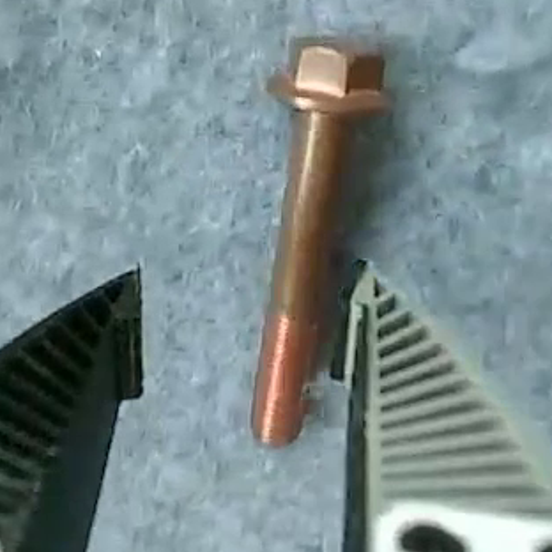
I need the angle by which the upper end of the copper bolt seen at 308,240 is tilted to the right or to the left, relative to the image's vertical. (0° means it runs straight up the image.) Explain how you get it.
Ends: upper 339,40; lower 277,446
Result: Right by 9 degrees
